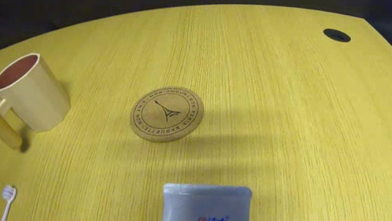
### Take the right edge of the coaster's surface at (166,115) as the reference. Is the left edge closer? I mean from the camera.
no

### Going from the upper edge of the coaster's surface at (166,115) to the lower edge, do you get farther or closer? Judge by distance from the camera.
closer

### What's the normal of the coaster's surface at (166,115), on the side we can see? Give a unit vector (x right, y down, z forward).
x=-0.11, y=-0.65, z=-0.75

